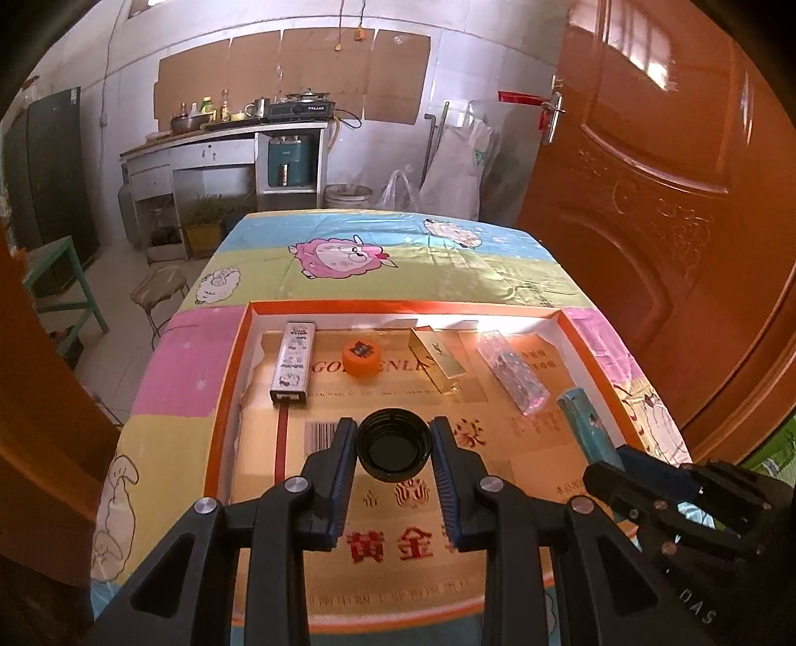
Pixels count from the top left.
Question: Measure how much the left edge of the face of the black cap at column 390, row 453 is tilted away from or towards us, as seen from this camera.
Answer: Towards us by 3°

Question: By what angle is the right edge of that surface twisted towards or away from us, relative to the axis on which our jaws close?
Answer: Away from us by 2°

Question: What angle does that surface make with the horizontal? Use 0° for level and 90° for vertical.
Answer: 18°

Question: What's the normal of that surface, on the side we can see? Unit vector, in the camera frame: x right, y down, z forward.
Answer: (0.07, -0.53, -0.84)

